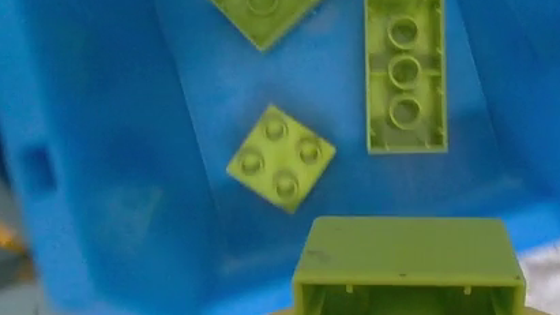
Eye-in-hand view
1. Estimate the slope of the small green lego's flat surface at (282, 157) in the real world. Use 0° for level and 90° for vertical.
1°
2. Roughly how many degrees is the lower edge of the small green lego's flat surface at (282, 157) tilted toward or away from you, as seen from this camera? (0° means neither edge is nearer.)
2° away from me
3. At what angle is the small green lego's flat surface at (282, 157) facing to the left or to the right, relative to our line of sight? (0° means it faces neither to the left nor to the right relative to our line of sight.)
5° to the left
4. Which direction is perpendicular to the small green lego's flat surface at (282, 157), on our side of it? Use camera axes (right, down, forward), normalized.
[-0.10, 0.04, -0.99]
